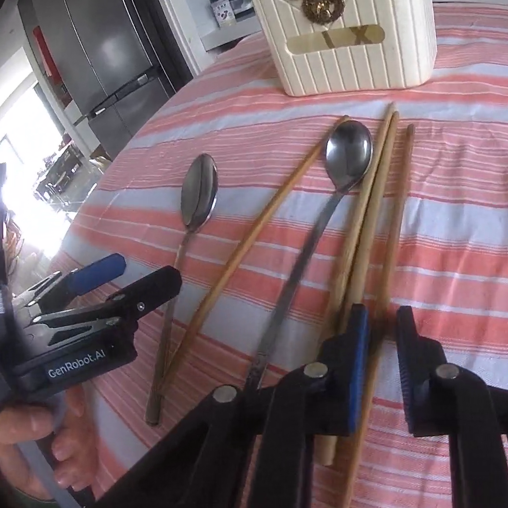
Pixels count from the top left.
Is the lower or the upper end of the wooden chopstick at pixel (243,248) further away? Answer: the upper end
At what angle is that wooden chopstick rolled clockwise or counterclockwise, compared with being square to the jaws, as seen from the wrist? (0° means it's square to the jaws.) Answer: 32° clockwise
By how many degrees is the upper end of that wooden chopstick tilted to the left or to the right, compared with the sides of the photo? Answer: 34° to the right
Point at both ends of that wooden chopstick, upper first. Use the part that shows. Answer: (347,115) and (160,393)
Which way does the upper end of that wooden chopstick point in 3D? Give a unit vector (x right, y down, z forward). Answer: [0.55, -0.80, 0.21]
